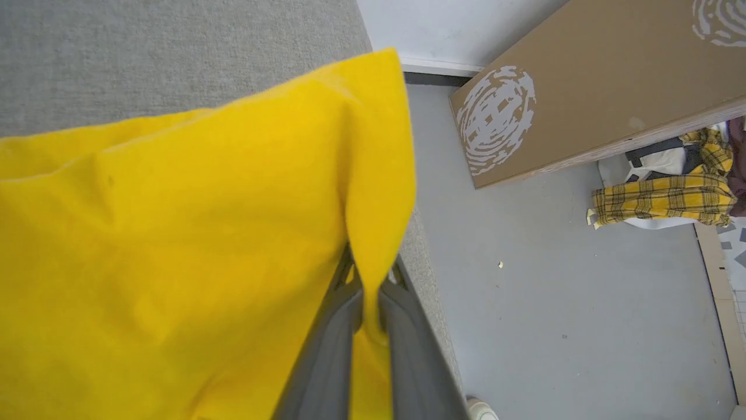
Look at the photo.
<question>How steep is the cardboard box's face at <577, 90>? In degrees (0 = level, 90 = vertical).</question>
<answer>86°</answer>
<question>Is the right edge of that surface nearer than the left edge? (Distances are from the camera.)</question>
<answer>yes</answer>
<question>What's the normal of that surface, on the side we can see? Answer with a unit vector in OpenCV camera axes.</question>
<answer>x=-0.86, y=0.17, z=-0.48</answer>
